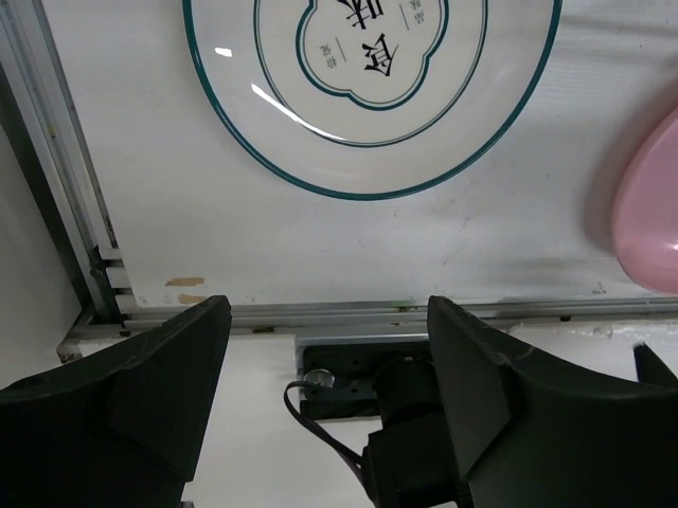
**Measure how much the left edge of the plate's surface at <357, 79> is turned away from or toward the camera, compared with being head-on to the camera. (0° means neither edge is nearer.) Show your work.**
Normal (right, down, forward): x=0.06, y=0.49, z=-0.87
Result: 6 degrees toward

